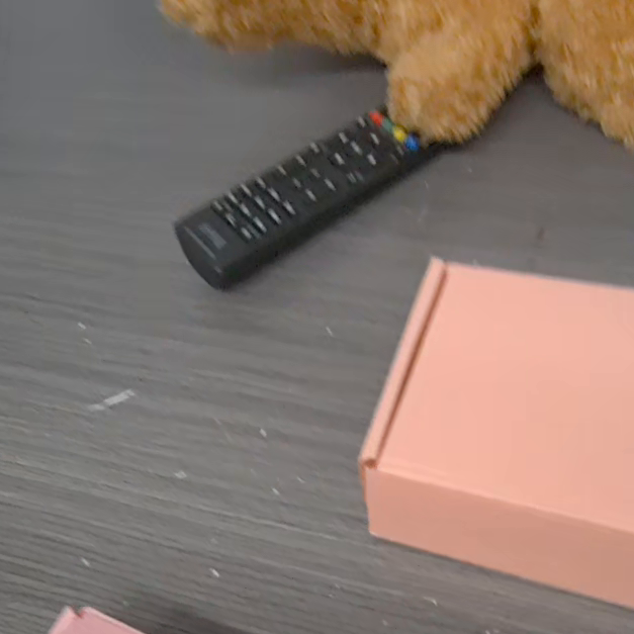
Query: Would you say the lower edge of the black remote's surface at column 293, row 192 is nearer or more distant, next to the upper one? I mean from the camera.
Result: Nearer
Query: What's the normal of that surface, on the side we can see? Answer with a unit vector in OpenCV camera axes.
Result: [-0.07, -0.74, -0.67]
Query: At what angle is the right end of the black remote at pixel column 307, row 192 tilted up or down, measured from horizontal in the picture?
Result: Up by 32°
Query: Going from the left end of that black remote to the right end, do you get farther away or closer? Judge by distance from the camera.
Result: Farther away
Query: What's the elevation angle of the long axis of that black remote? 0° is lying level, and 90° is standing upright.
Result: 4°
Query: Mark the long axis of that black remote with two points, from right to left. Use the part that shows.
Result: column 434, row 112 and column 189, row 265
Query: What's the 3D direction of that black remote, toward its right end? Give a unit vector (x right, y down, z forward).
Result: [0.78, -0.46, 0.43]
